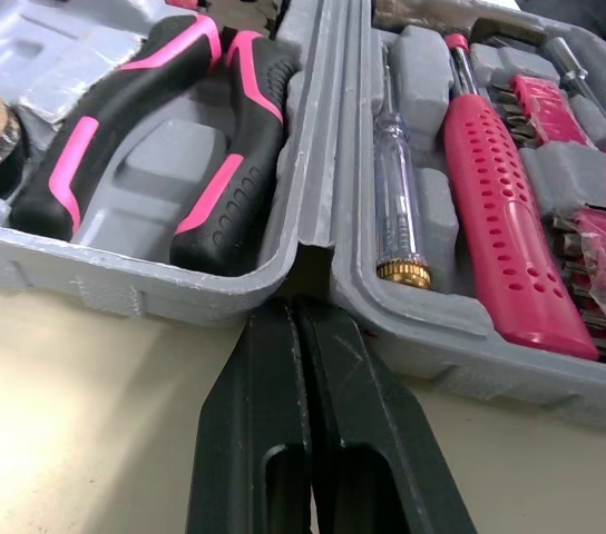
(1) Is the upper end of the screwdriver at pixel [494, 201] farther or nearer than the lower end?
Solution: farther
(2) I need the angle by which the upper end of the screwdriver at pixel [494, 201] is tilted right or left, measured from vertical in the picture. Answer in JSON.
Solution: {"direction": "left", "degrees": 16}
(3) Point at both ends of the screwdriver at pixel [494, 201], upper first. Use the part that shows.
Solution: [446, 37] and [540, 367]
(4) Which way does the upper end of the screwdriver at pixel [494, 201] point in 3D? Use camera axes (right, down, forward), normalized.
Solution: [0.09, -0.75, 0.65]
